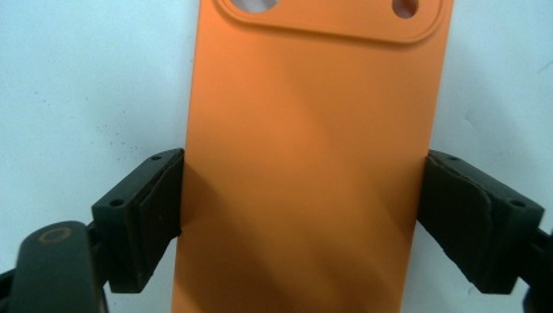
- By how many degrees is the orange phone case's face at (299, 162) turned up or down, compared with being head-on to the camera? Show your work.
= Normal (right, down, forward): [-0.01, 0.10, -0.99]
Result: Down by 7°
